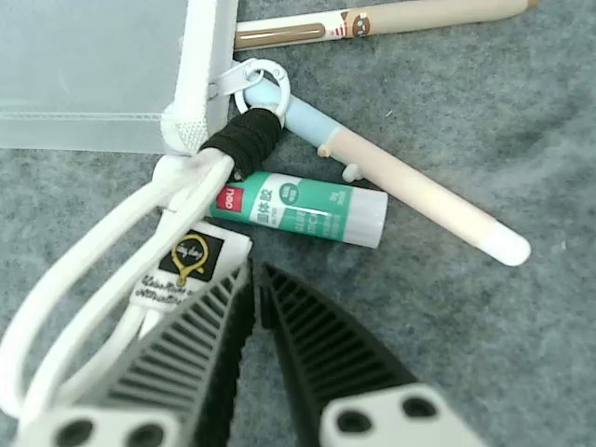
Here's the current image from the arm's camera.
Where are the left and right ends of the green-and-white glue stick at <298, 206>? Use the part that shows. <212, 192> and <384, 220>
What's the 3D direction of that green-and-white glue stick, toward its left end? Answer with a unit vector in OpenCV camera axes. (-0.98, -0.16, 0.14)
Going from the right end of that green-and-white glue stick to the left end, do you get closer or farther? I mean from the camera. farther
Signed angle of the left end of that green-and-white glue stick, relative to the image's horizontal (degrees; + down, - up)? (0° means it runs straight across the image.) -9
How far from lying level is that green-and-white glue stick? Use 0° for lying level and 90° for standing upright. 2°
